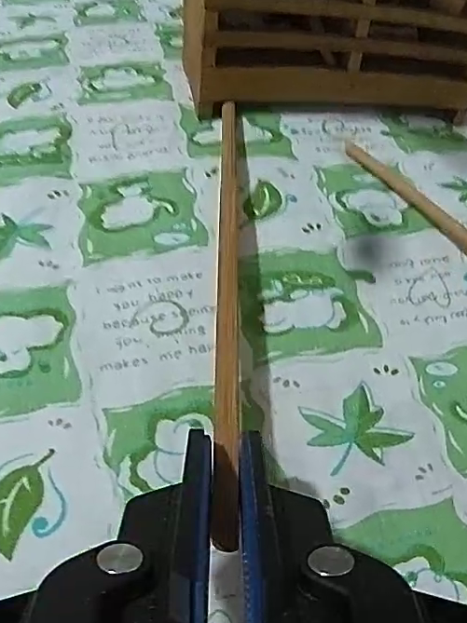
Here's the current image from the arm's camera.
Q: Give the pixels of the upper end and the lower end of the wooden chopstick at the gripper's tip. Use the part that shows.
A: 230,101 and 223,551
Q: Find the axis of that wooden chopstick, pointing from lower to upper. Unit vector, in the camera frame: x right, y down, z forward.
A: x=0.00, y=-0.74, z=0.67
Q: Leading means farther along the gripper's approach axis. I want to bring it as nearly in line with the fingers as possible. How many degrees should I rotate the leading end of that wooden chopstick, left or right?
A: turn it left by 1 degree
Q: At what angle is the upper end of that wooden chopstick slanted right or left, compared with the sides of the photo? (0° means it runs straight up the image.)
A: right by 1 degree
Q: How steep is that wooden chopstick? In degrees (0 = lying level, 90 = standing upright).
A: 4 degrees
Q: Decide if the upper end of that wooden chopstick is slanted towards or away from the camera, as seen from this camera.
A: away
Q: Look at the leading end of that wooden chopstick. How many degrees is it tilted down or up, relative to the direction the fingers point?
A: up by 32 degrees
